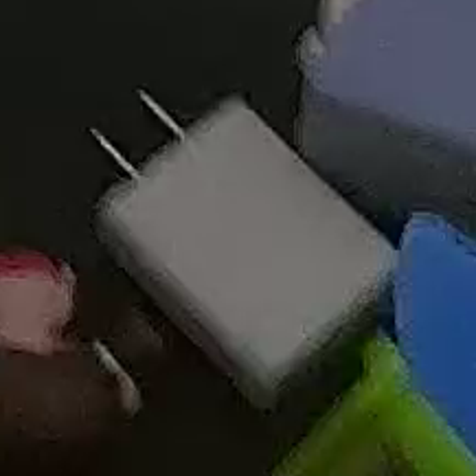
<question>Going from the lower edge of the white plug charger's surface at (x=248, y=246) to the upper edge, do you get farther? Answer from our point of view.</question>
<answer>yes</answer>
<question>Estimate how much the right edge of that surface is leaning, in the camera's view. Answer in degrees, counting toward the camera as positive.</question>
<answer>-3</answer>
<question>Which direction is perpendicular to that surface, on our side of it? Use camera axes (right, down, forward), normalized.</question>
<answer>(0.03, -0.39, -0.92)</answer>
